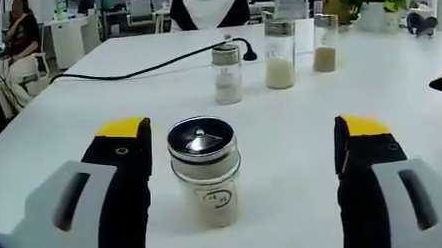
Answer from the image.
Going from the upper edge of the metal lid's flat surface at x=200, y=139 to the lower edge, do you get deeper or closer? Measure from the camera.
Closer.
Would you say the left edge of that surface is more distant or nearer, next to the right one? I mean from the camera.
More distant.
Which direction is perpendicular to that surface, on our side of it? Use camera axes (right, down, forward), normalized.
x=-0.10, y=-0.79, z=-0.61
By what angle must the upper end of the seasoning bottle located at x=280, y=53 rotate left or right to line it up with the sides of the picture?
Turn it right by 1 degree.
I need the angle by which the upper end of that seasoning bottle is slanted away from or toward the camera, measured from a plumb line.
Toward by 1 degree.
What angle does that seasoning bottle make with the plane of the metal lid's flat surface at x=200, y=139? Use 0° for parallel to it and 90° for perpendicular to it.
88 degrees.
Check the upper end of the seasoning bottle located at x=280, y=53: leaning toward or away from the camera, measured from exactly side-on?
Toward.
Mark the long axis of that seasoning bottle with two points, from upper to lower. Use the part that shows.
x=279, y=19 and x=281, y=88
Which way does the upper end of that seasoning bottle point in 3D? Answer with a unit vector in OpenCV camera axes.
x=-0.11, y=-0.81, z=-0.58
